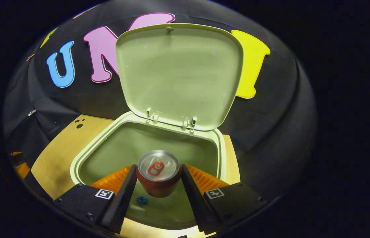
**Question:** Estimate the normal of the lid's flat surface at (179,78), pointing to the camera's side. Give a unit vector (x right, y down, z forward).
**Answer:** [-0.20, 0.58, -0.79]

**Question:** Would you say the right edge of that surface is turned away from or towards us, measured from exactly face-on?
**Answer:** Towards.

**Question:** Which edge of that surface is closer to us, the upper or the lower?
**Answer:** Upper.

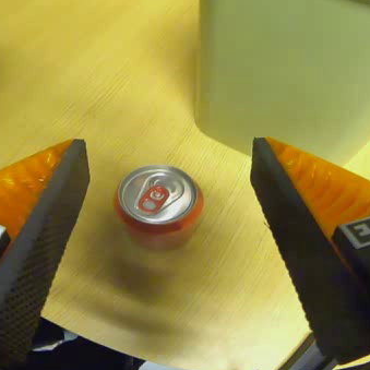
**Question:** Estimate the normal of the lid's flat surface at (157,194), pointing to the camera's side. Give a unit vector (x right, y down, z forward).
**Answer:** [0.10, -0.23, -0.97]

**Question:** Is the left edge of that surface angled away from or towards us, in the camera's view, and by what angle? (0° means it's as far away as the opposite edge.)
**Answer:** Towards by 2°.

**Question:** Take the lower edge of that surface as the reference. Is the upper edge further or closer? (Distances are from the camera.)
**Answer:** Further.

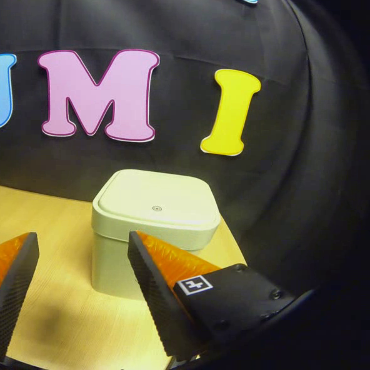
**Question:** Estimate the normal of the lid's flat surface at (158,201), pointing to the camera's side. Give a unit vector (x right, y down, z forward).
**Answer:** [0.18, -0.89, -0.42]

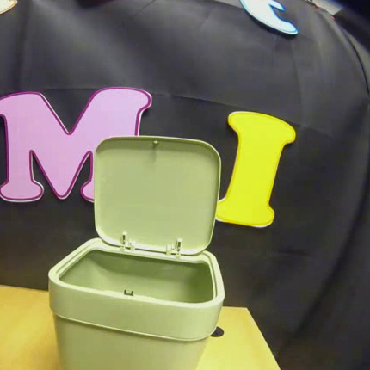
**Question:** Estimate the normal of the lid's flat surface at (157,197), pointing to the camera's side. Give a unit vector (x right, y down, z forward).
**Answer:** [-0.04, 0.10, -0.99]

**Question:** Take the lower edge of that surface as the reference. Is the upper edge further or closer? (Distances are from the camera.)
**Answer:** Closer.

